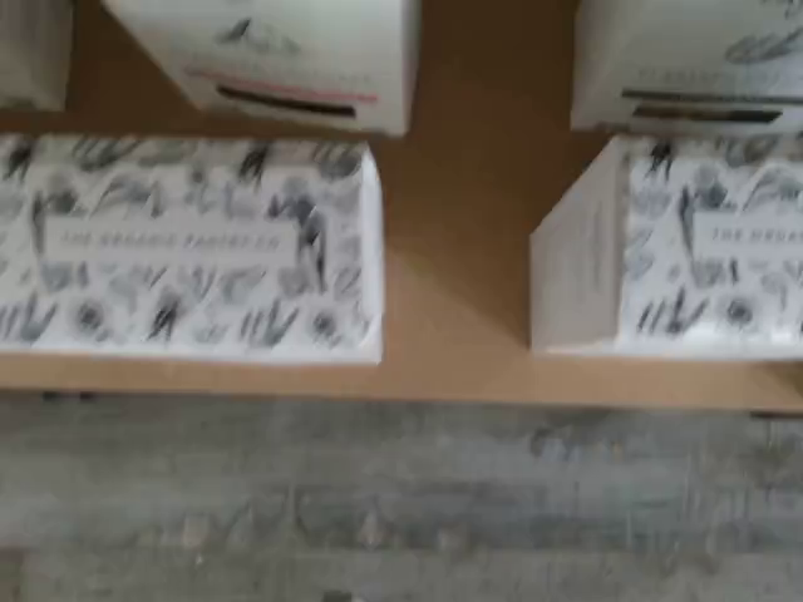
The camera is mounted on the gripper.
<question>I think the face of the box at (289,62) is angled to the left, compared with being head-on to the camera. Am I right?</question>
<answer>yes</answer>
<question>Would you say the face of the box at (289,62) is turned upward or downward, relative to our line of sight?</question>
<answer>downward</answer>
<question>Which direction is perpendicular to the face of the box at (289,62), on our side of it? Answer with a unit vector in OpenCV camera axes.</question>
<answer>x=-0.13, y=0.99, z=-0.10</answer>
